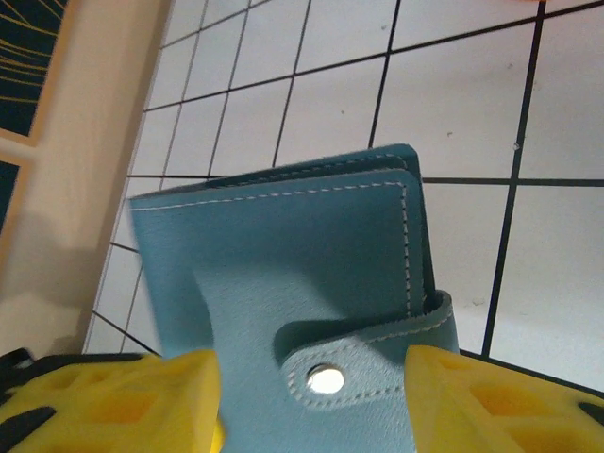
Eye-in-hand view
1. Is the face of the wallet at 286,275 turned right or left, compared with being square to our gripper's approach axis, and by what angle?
6° left
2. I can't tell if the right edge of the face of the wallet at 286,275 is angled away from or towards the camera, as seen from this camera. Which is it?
towards
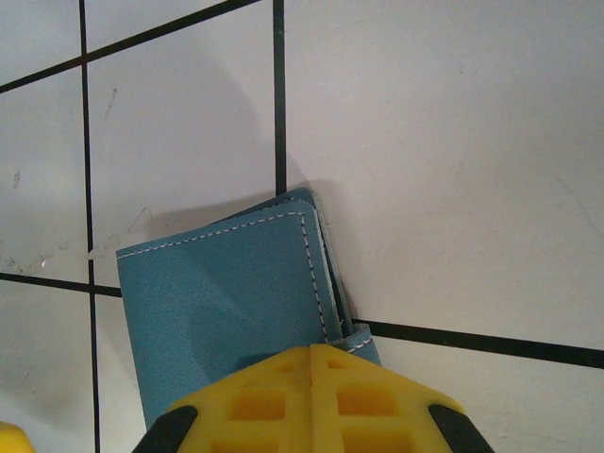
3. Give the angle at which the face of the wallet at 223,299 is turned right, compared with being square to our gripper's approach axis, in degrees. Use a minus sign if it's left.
-26
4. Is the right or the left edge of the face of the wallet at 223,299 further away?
left
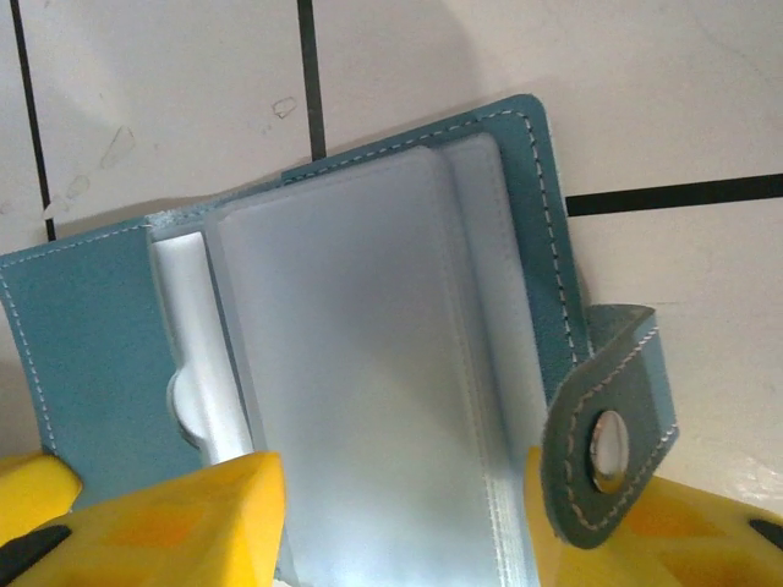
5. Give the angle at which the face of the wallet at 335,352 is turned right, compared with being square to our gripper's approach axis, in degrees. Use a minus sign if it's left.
-22
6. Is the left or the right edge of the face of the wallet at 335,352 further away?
left
